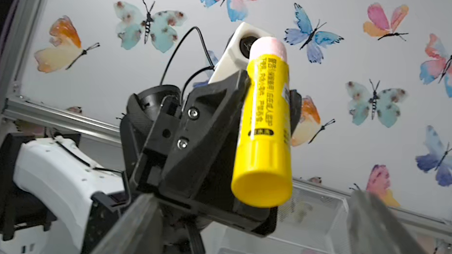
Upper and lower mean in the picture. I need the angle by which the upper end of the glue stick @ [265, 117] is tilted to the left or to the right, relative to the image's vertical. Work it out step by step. Ends: upper [267, 36]; lower [263, 207]
Result: To the right by 1 deg
